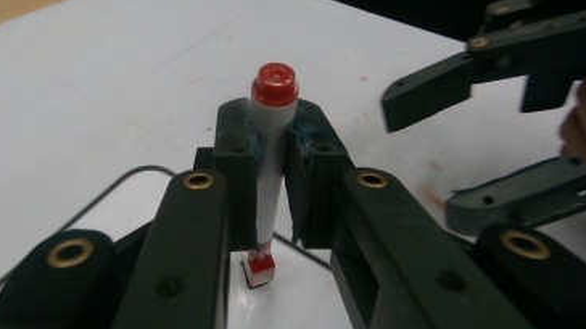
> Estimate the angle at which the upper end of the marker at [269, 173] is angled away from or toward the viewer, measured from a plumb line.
10° away.
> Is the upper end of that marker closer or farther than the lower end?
Closer.
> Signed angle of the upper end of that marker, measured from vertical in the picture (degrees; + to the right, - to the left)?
4
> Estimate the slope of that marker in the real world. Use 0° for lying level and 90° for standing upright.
79°.
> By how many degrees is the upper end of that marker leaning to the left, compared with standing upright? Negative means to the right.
6
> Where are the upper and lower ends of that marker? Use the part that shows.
[275, 63] and [262, 287]
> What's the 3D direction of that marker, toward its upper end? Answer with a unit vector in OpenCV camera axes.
[0.09, -0.78, -0.62]
